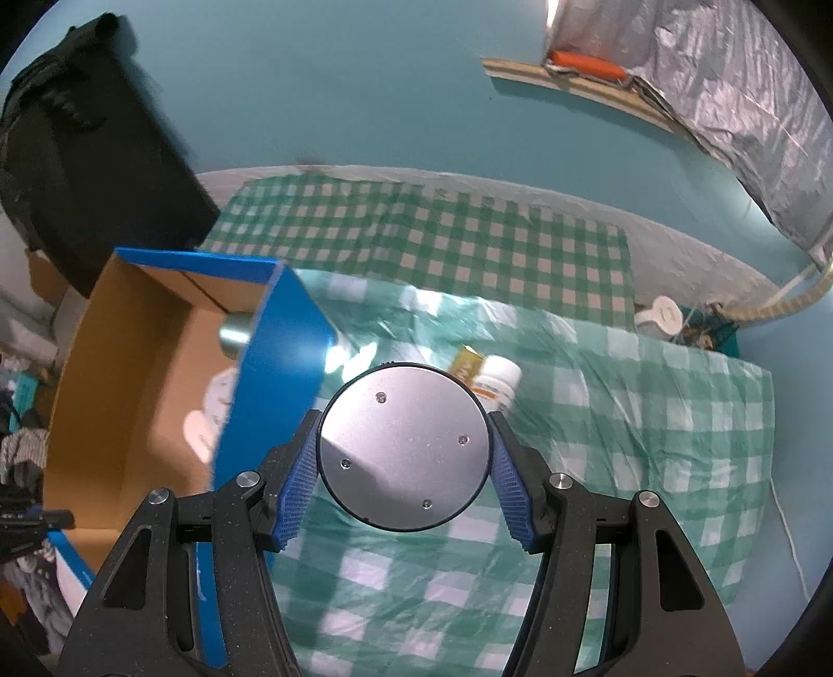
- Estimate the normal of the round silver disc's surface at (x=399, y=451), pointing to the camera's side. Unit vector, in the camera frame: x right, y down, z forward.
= [0.04, -0.21, -0.98]
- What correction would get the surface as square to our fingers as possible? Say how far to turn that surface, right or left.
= 0°.
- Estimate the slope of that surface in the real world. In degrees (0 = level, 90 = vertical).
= 12°.
